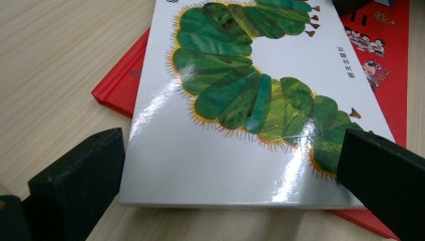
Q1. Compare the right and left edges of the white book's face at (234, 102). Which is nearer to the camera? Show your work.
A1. Normal (right, down, forward): [0.08, -0.47, -0.88]
Result: the left edge

